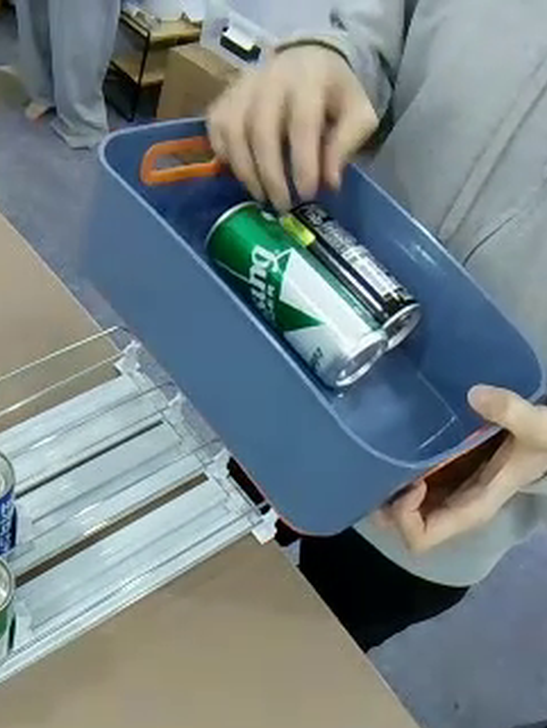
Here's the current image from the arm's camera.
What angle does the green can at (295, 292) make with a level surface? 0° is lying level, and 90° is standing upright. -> 1 deg
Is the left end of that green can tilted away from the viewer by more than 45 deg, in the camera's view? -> No
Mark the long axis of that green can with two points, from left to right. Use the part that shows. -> (218, 219) and (369, 368)
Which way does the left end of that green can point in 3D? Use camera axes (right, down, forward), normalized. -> x=-0.65, y=-0.69, z=0.31
